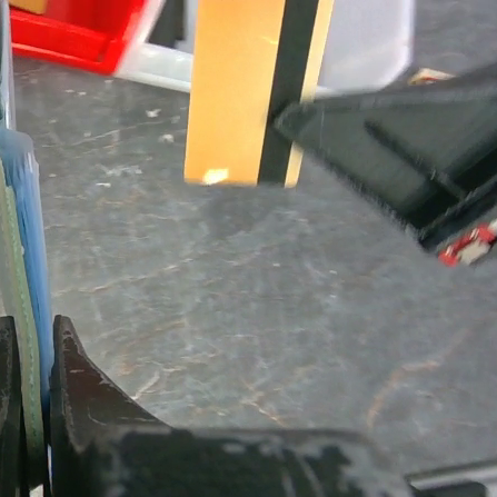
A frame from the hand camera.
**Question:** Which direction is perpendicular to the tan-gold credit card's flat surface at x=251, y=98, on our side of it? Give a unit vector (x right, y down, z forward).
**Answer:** (0.12, 0.40, -0.91)

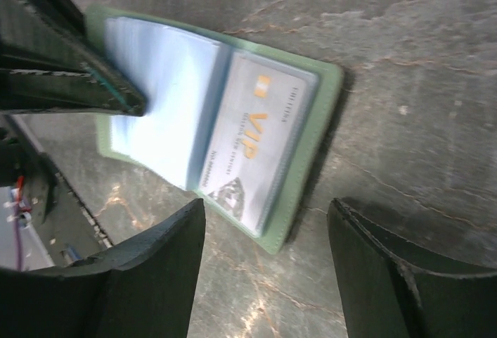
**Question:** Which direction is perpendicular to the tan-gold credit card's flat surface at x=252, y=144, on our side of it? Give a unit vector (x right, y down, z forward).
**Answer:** (-0.62, 0.09, -0.78)

